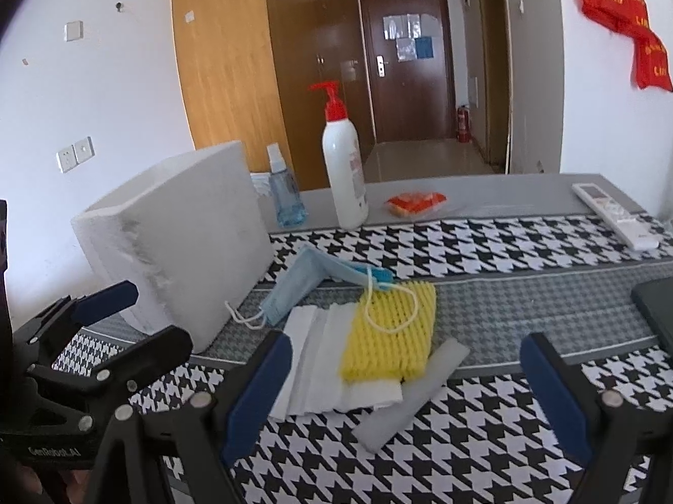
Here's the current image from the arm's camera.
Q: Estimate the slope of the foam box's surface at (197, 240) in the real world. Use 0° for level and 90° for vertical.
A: 89°.
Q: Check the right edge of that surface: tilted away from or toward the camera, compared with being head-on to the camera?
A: Away.
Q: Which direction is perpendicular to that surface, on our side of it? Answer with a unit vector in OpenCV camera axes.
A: x=0.91, y=0.04, z=-0.41
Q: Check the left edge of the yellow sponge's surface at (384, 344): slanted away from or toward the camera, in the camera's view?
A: Away.
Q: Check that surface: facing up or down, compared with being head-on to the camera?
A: Up.
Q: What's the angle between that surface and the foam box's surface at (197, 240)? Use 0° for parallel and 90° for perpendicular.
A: 84°.
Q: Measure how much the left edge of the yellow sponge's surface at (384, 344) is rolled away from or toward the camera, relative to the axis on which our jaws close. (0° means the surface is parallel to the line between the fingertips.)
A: 10° away.
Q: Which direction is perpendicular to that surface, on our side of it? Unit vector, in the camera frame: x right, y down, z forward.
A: x=-0.27, y=-0.86, z=-0.43
